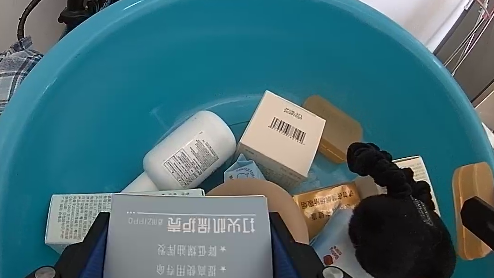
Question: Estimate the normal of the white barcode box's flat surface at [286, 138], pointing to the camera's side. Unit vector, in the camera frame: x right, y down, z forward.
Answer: (0.20, -0.43, -0.88)

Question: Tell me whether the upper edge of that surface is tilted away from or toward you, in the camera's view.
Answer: away

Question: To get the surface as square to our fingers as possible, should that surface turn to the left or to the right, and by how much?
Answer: turn it left by 1 deg

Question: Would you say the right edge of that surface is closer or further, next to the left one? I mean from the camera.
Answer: further

